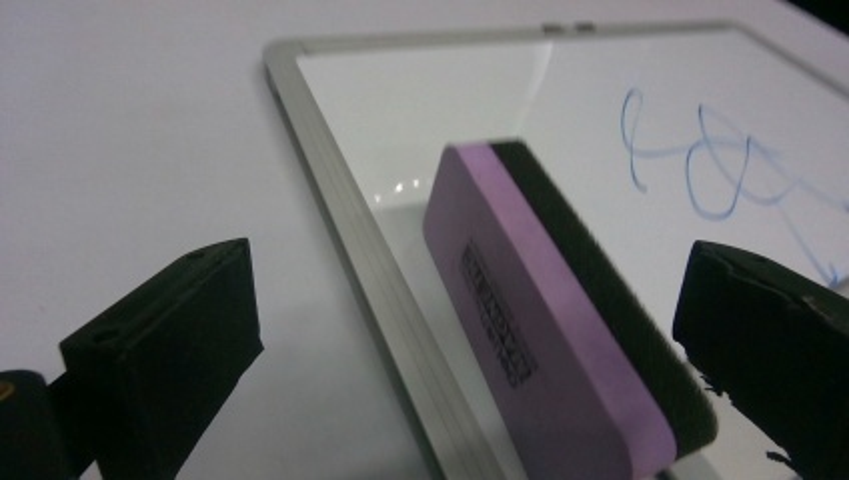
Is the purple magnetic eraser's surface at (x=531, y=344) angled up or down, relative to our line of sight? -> down
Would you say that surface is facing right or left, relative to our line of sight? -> left
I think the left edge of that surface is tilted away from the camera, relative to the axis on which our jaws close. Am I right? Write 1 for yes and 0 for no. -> 1
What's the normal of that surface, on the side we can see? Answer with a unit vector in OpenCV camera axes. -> [-0.91, 0.09, -0.41]
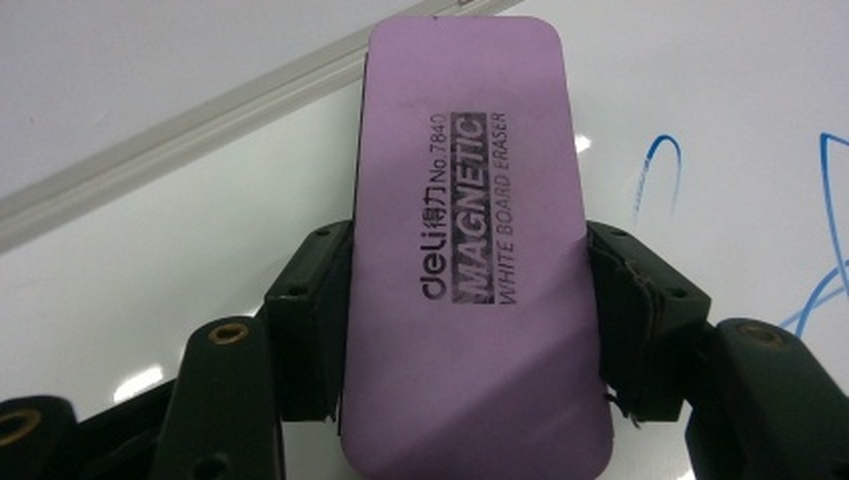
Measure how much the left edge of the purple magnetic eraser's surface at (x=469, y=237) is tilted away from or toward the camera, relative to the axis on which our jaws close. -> 1 degree away
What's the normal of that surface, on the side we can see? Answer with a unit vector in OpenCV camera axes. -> [-0.01, -0.33, -0.95]
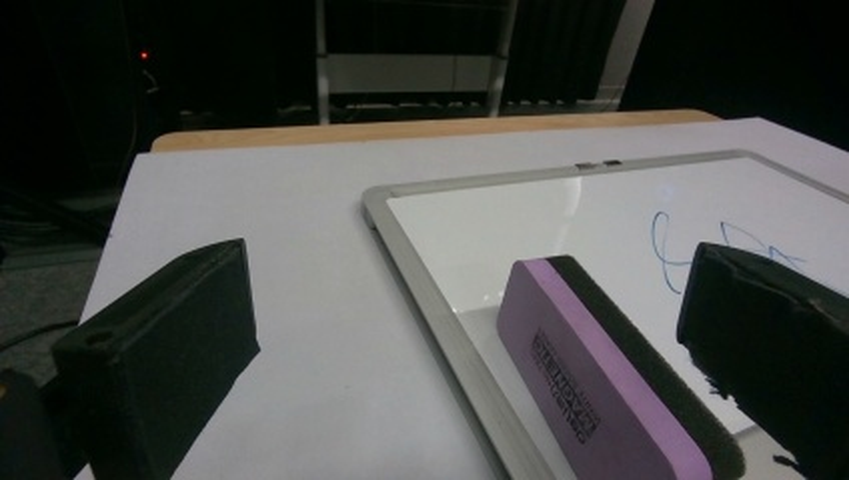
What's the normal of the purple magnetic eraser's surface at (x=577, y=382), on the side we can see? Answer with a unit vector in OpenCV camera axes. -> [-0.94, 0.00, -0.33]
